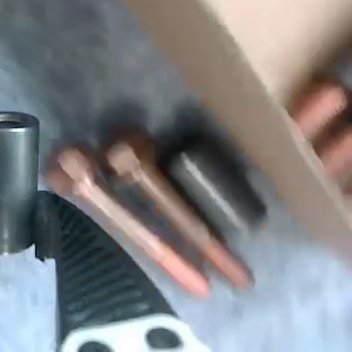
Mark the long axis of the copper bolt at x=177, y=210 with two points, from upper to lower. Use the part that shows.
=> x=117, y=141 and x=246, y=288
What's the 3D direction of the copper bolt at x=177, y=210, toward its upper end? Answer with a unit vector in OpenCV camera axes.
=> [-0.55, -0.67, -0.51]
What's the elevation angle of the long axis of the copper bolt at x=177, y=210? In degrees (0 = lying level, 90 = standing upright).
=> 6 degrees
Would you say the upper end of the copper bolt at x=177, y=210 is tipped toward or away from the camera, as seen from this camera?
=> toward
